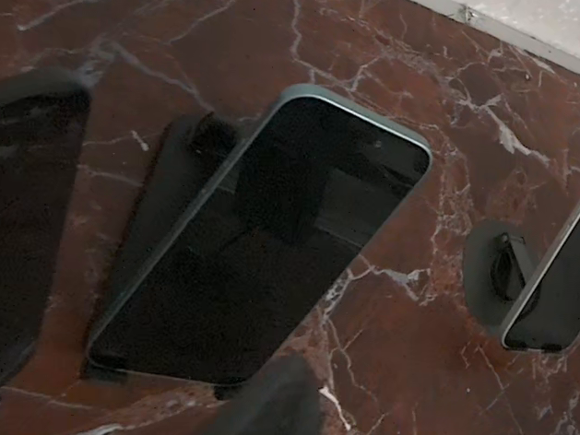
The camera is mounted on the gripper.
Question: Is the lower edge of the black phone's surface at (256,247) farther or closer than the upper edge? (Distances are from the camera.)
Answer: farther

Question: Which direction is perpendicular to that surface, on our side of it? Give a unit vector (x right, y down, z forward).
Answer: [0.05, 0.68, -0.73]

